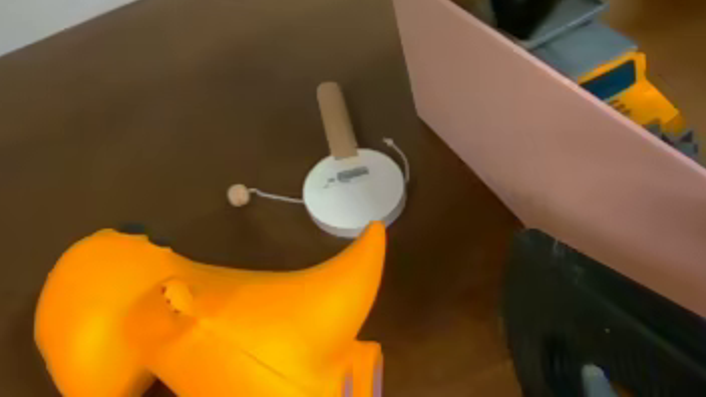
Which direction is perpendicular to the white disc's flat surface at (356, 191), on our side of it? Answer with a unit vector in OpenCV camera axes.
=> (-0.24, -0.64, -0.73)
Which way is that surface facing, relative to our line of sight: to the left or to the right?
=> left
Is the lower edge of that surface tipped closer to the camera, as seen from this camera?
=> yes
